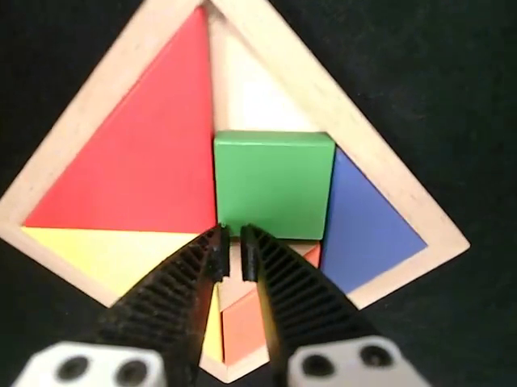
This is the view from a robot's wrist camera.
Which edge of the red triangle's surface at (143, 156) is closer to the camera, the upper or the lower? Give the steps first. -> Normal (right, down, forward): x=-0.01, y=0.52, z=-0.86
Result: the upper edge
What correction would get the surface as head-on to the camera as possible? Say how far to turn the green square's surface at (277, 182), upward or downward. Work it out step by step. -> Normal (right, down, forward): x=-0.02, y=0.49, z=-0.87
Result: turn it 27° upward
